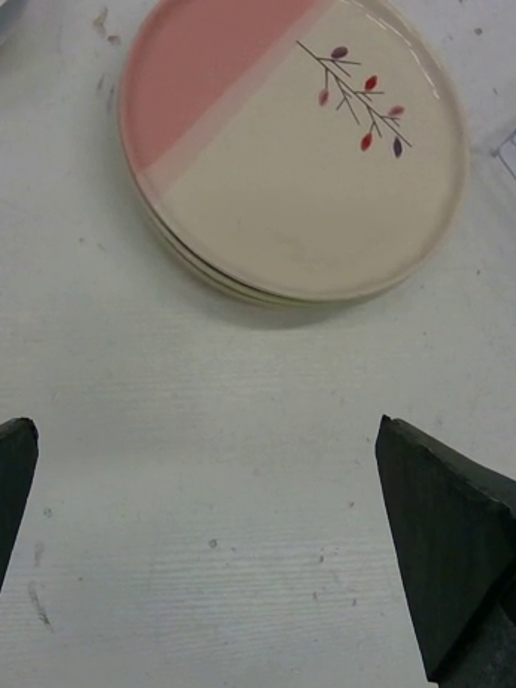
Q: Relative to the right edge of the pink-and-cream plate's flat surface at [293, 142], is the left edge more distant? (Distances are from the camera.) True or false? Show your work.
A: Normal (right, down, forward): x=0.27, y=-0.19, z=-0.94
Result: false
